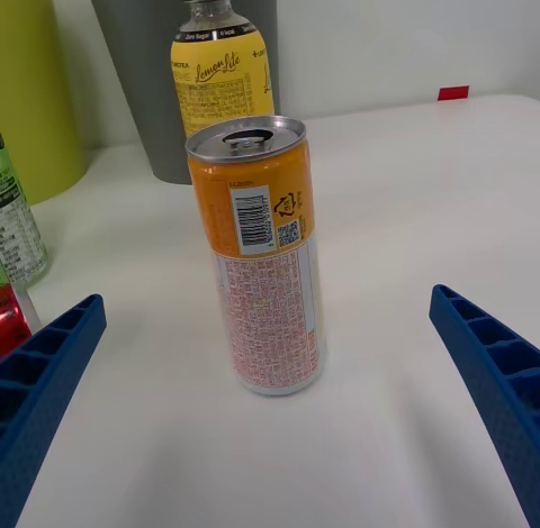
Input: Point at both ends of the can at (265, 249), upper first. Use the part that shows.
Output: (246, 117) and (286, 393)
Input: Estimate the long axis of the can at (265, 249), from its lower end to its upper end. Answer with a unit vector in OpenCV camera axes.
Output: x=-0.11, y=-0.81, z=-0.58
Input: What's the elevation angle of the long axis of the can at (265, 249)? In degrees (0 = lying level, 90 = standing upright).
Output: 90 degrees
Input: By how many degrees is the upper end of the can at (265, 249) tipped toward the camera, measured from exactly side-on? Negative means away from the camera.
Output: 37
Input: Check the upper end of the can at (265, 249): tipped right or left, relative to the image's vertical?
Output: Left
